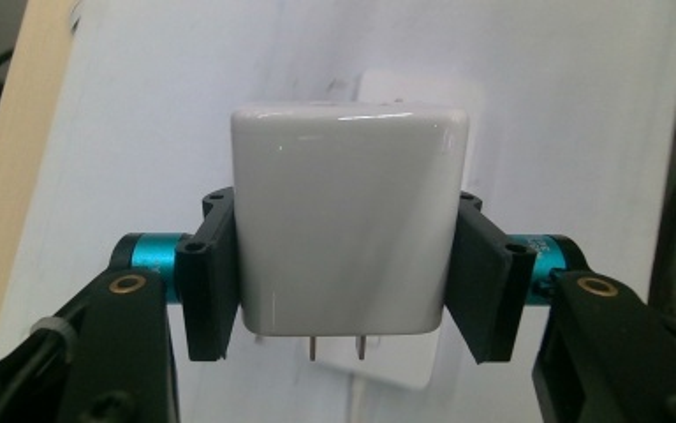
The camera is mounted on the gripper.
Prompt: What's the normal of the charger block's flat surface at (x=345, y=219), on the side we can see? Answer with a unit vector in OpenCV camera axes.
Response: [0.07, 0.30, -0.95]

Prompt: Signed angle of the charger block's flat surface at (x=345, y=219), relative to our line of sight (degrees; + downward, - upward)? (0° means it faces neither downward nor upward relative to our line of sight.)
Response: 19

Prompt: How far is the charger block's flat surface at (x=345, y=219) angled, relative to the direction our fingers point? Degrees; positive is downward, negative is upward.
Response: 0

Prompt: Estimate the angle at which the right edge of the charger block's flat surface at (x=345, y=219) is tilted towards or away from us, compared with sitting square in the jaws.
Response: 1° towards

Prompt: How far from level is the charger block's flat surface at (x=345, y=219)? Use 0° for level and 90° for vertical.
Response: 27°

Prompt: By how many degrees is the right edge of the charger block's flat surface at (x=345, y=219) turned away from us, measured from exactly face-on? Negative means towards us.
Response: 6

